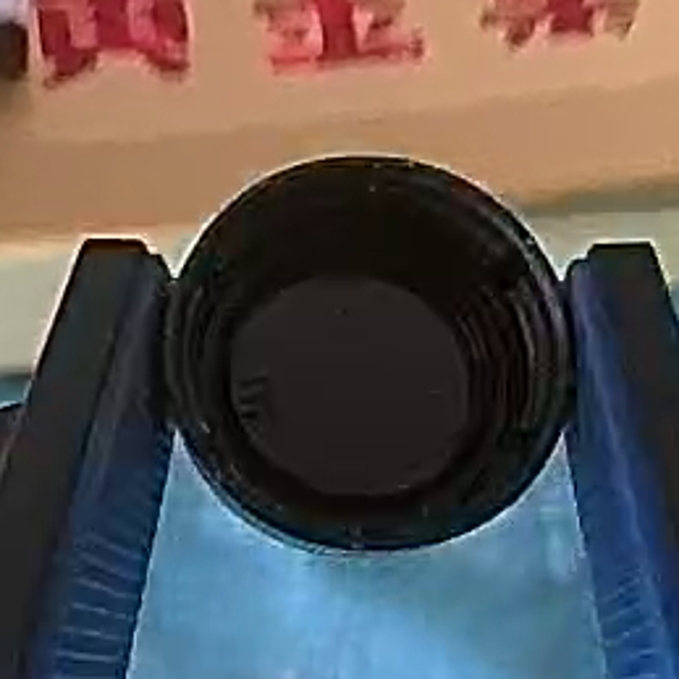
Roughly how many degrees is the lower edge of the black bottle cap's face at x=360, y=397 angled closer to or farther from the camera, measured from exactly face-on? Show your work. Normal (right, down, forward): (0.09, 0.07, -0.99)
Result: 6 degrees farther
